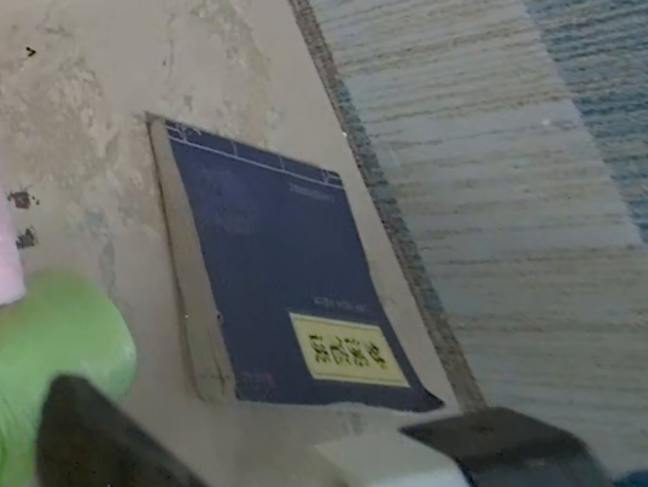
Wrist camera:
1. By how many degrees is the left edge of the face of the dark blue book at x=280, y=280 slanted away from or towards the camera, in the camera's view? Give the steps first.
Normal (right, down, forward): [0.89, -0.24, -0.39]
Result: 64° towards the camera
